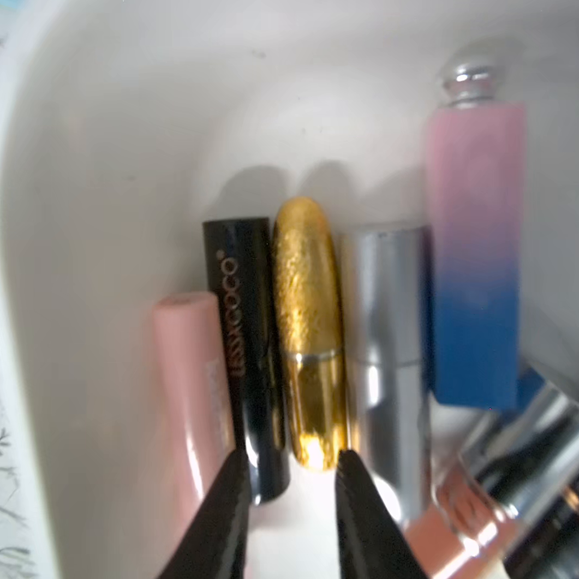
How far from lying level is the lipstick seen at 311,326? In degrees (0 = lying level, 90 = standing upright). 3°
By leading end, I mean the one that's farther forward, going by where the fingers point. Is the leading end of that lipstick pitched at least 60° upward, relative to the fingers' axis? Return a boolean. true
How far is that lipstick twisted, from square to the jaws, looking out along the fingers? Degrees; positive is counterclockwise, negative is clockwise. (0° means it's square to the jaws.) 7
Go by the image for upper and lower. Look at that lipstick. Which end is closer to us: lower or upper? the upper end
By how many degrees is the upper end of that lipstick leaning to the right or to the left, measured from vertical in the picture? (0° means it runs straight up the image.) to the left by 6°
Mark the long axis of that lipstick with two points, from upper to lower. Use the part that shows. 297,197 and 325,469
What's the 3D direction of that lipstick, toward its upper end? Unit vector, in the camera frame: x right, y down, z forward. [-0.11, -0.98, -0.16]
